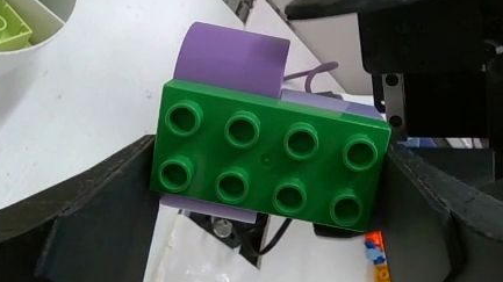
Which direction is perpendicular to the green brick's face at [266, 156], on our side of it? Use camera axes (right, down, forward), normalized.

x=-0.11, y=0.26, z=-0.96

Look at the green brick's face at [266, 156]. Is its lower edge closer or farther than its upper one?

farther

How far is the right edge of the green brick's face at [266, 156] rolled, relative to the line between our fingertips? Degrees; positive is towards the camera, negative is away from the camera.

2

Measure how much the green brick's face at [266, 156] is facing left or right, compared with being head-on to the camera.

5 degrees left

